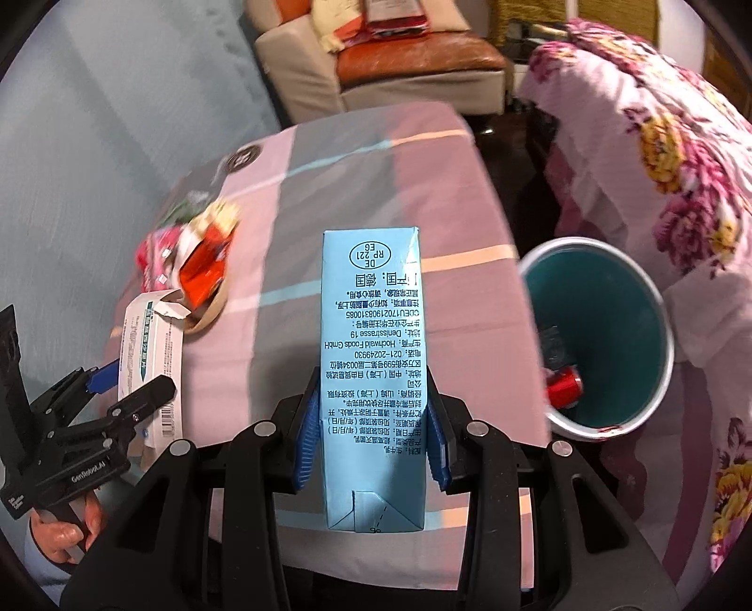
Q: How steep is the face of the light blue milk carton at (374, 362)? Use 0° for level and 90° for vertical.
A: 17 deg
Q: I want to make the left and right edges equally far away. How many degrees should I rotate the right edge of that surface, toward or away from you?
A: turn it away from me by 5 deg
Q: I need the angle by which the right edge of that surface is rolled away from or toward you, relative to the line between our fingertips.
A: toward by 6 deg
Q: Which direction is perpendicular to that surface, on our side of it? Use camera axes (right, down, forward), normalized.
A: [-0.09, -0.18, -0.98]
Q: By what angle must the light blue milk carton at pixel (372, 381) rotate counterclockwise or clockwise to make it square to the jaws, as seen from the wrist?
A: turn it CCW by 1 deg
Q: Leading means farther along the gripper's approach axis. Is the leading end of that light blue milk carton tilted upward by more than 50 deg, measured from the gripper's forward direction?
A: yes
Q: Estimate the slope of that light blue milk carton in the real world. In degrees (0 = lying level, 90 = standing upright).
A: 15 deg
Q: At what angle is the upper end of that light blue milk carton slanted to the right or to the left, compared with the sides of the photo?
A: right by 1 deg
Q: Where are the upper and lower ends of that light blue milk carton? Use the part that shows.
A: (374, 226) and (369, 534)
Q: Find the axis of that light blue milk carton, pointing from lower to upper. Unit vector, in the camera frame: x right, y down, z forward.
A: [0.01, -0.98, 0.18]
